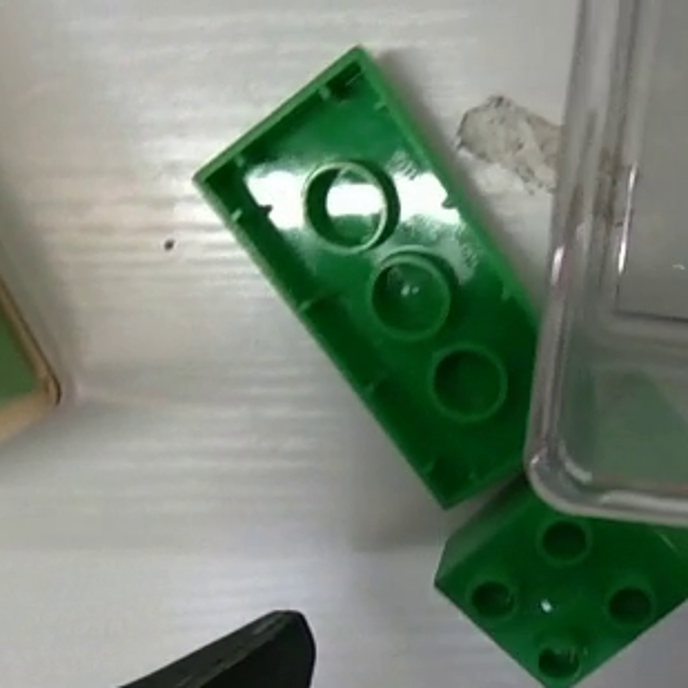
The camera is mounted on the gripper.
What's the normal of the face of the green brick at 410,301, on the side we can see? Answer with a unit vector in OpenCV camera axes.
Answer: (-0.22, 0.18, -0.96)
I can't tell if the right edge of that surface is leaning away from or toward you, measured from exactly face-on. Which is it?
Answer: Toward.
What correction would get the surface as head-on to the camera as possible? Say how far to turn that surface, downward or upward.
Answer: Turn it up by 8°.
